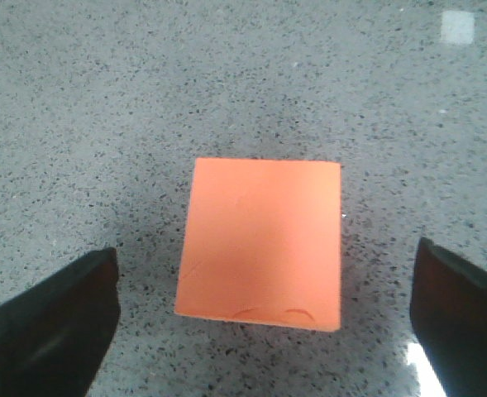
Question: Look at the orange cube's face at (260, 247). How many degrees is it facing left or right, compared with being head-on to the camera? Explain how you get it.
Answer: Normal (right, down, forward): [-0.17, -0.30, -0.94]
Result: left by 8°

